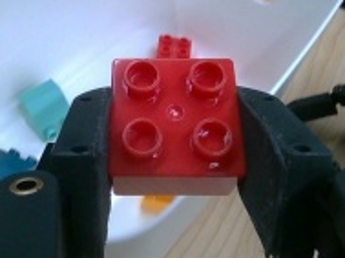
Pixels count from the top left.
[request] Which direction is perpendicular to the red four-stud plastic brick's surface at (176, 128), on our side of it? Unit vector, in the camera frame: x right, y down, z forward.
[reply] [0.12, -0.39, -0.91]
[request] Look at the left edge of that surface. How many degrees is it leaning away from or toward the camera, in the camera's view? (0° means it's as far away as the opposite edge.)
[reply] toward the camera by 8°
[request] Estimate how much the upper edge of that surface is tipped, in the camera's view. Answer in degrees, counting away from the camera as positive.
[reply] 23
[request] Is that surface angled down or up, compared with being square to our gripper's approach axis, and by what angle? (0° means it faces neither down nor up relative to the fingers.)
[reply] up by 45°
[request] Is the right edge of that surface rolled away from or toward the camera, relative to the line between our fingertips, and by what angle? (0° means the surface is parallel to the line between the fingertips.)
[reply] away from the camera by 2°
